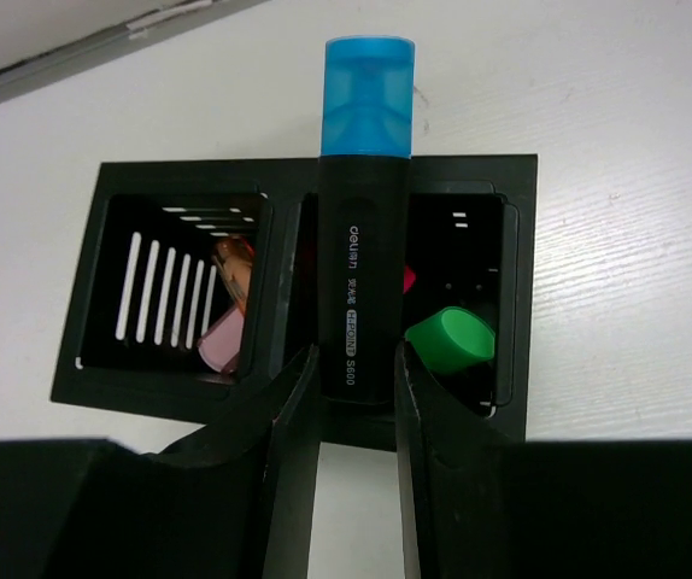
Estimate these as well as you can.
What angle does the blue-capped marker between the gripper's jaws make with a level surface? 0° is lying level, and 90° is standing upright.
18 degrees
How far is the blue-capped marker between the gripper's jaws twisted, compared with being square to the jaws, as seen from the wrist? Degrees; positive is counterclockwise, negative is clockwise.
-3
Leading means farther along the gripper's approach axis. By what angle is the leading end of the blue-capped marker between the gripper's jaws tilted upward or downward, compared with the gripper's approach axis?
47 degrees up
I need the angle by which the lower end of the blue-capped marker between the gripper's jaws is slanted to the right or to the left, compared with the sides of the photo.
1 degree left
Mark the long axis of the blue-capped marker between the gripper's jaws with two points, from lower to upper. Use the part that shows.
x=362, y=403 and x=369, y=36
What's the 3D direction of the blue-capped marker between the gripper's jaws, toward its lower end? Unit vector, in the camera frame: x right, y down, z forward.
(-0.01, 0.99, 0.11)
